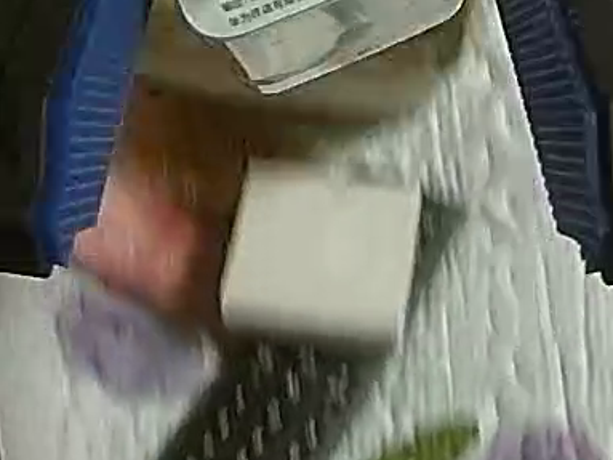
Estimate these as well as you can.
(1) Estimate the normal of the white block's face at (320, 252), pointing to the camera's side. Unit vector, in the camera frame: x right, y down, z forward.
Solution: (-0.09, -0.26, -0.96)
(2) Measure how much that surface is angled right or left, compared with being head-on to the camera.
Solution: left by 5 deg
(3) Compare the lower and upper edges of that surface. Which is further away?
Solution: upper
